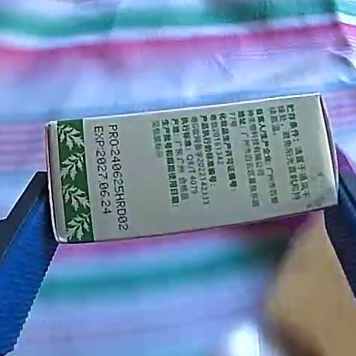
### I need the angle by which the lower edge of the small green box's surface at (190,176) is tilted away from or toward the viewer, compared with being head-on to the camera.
11 degrees toward

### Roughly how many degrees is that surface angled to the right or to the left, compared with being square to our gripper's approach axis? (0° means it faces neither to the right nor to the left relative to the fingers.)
1 degree left

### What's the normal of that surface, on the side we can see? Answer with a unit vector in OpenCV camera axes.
[-0.03, -0.18, -0.98]

